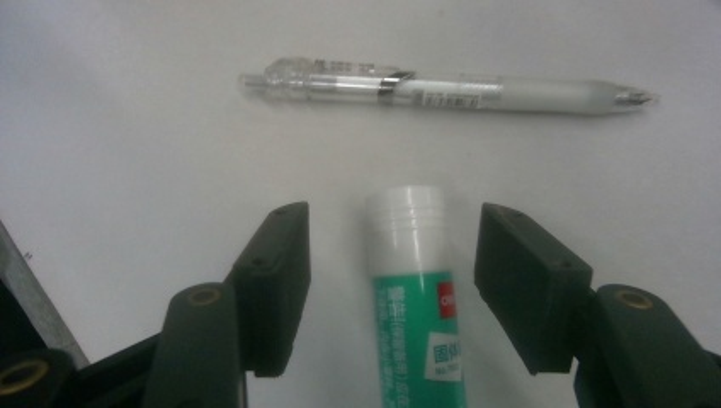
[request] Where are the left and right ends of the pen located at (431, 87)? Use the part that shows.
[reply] (240, 74) and (655, 105)
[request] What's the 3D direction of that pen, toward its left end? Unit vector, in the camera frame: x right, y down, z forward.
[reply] (-0.99, -0.10, 0.09)
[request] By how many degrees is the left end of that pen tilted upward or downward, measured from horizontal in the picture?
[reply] Upward by 4°
